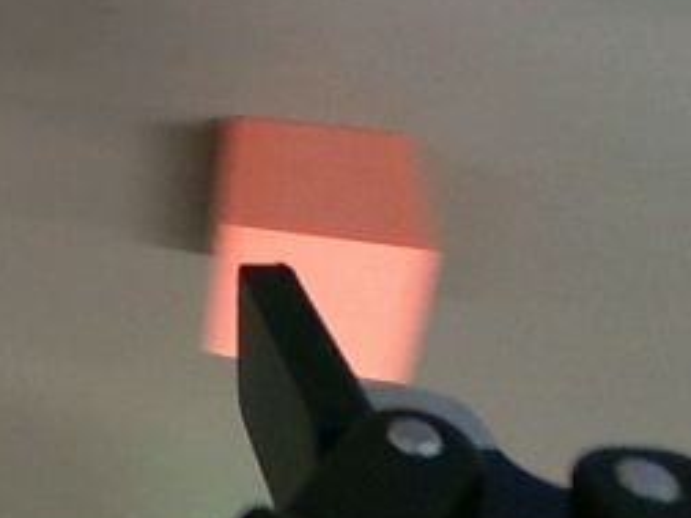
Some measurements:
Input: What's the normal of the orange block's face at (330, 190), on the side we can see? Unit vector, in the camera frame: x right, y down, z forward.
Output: (0.18, -0.72, -0.66)
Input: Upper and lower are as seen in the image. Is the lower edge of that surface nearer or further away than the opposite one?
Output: Nearer
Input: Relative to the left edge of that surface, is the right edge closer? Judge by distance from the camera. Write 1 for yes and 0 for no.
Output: 0
